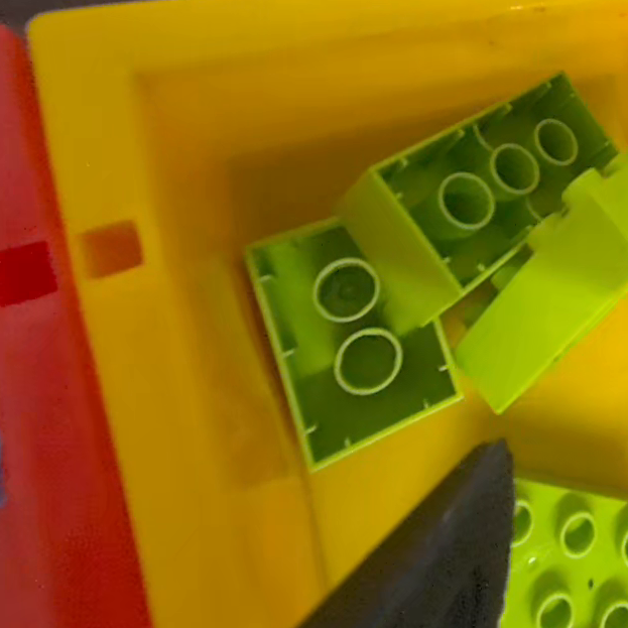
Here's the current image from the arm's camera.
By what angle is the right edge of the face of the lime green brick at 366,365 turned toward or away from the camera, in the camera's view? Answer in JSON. {"direction": "toward", "degrees": 1}
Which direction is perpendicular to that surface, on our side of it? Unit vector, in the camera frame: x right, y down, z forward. [-0.08, -0.01, -1.00]
